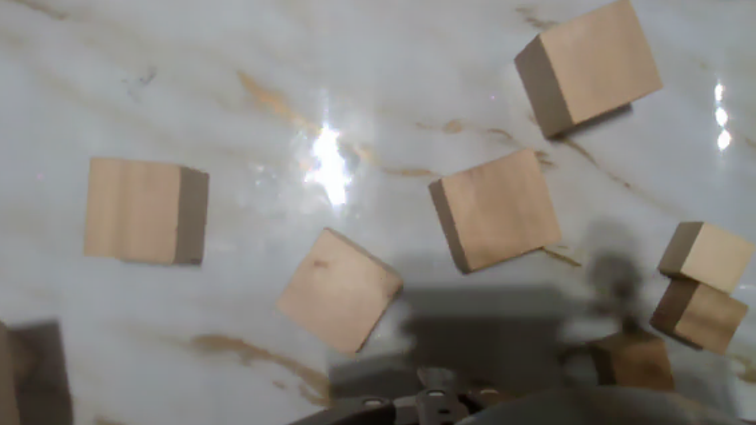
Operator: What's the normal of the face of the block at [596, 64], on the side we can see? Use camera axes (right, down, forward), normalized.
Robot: [0.03, -0.03, -1.00]
